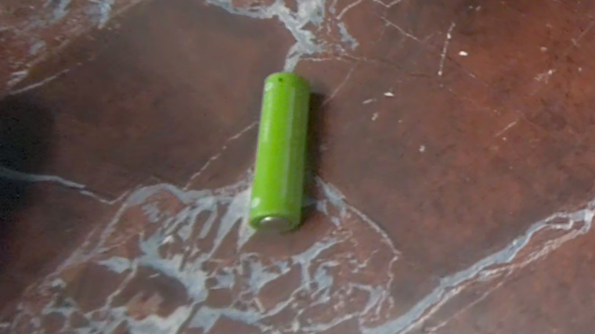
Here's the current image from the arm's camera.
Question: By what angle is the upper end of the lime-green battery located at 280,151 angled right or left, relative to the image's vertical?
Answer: 4° right

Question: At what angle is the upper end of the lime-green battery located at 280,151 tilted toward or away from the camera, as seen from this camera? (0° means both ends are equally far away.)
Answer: 32° away from the camera

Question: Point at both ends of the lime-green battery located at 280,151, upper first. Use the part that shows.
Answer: 286,72 and 274,232

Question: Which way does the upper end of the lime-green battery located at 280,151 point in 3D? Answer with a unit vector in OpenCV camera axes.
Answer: [0.02, -0.86, 0.51]

